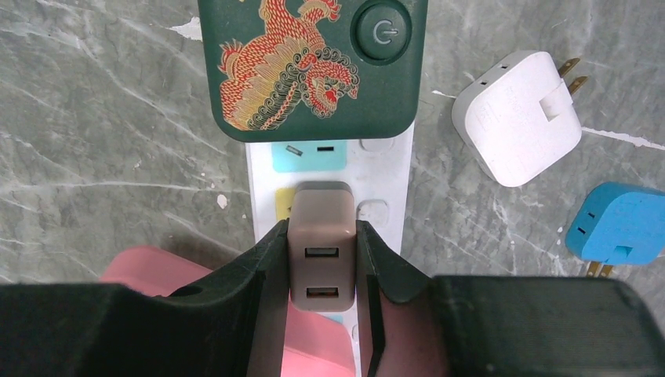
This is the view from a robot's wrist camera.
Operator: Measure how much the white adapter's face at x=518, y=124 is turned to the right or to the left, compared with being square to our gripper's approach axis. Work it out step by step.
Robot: Normal (right, down, forward): [0.14, 0.39, -0.91]
Fingers: [0.02, -0.77, 0.64]
Result: right by 10°
